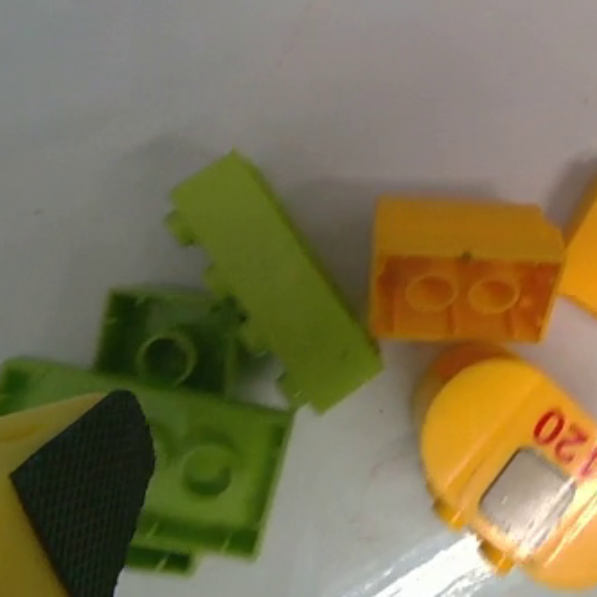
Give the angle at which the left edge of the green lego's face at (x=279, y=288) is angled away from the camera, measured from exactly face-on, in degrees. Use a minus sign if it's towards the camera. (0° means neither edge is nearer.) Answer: 7
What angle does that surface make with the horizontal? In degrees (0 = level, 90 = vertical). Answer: 1 degree.
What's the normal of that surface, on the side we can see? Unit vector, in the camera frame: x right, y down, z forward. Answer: (-0.10, 0.07, -0.99)
